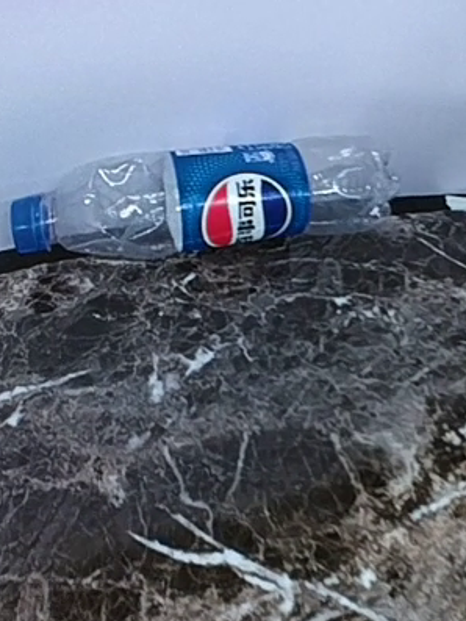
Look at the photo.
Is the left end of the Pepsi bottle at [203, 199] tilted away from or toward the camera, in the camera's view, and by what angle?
toward by 10°
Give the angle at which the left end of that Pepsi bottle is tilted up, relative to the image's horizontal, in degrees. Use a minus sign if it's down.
-7
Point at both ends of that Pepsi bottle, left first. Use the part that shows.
[11, 231] and [396, 184]
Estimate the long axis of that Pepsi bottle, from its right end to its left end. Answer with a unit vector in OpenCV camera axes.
x=-0.97, y=0.16, z=-0.18
